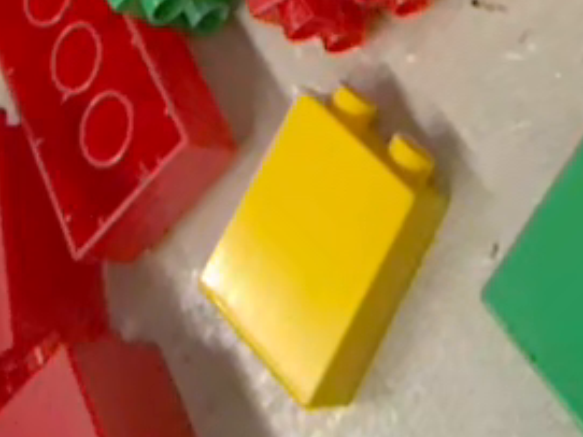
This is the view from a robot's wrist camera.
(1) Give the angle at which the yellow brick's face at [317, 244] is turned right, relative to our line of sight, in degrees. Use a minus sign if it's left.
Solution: -27
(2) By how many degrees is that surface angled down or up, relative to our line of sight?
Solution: up by 2 deg
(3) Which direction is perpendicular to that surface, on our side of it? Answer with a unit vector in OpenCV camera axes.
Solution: x=-0.47, y=-0.05, z=-0.88
